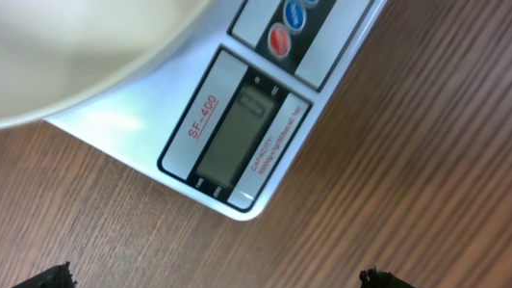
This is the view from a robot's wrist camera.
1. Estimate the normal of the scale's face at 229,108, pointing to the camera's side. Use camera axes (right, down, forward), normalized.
(0.20, 0.12, -0.97)
